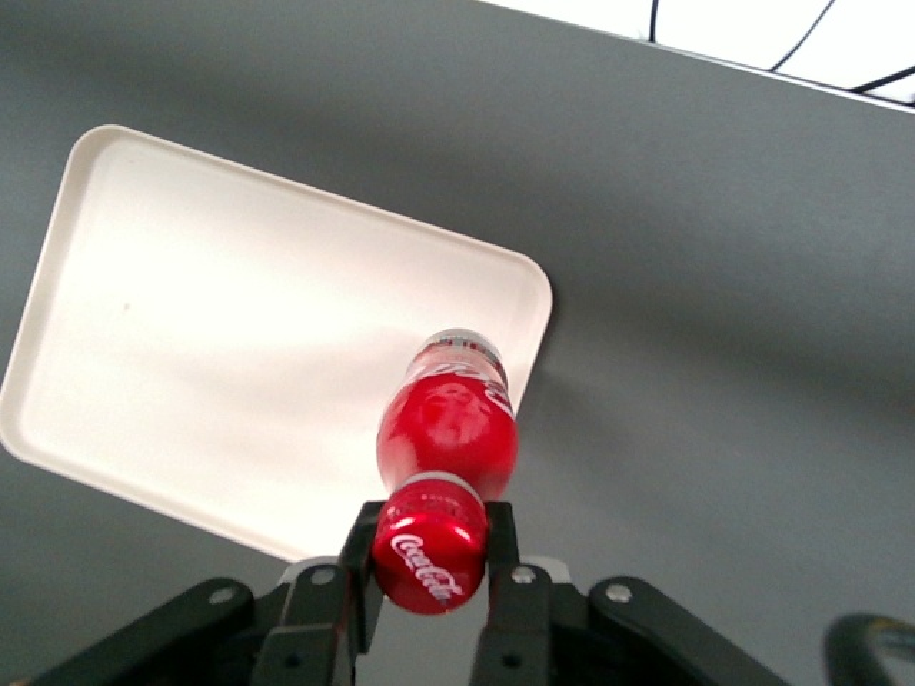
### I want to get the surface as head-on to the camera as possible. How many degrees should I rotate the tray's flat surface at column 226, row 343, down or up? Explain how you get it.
Normal (right, down, forward): (-0.07, 0.02, -1.00)
Result: turn it 2 degrees up

